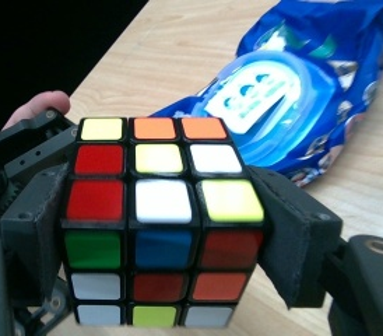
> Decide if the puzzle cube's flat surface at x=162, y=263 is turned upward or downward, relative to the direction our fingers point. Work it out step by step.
Normal (right, down, forward): x=0.18, y=0.55, z=-0.82
Fingers: x=-0.19, y=-0.29, z=0.94
Result: Down
